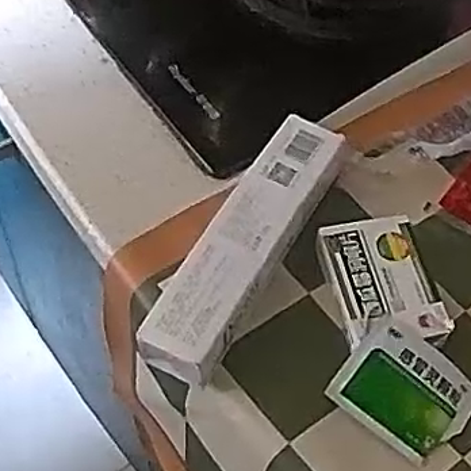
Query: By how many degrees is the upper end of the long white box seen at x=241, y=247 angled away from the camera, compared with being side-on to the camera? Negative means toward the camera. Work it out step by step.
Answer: Ends: upper x=327, y=124; lower x=161, y=374
Axis, lower to upper (right, down, forward): [0.49, -0.70, 0.51]
Result: 32
